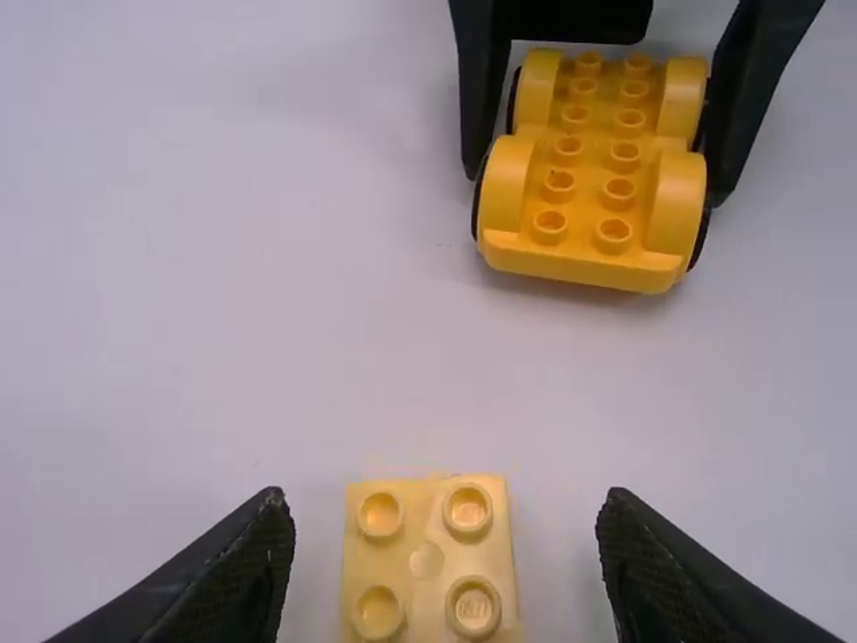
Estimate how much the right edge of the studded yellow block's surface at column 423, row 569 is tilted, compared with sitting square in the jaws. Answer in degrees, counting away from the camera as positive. -2
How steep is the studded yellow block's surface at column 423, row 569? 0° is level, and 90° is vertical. 5 degrees
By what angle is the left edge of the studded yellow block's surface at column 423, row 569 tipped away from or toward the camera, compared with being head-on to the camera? 3 degrees away from the camera
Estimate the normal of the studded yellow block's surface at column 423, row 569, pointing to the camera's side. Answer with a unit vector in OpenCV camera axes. [-0.05, -0.53, -0.85]
